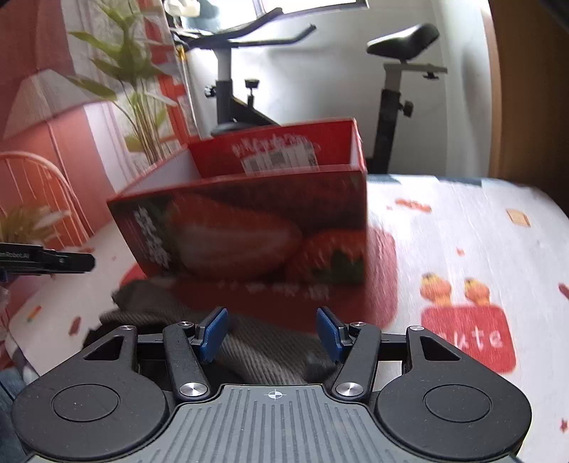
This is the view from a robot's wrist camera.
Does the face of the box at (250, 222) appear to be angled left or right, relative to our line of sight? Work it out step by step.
Normal (right, down, forward): [-0.22, 0.56, -0.80]
Result: left

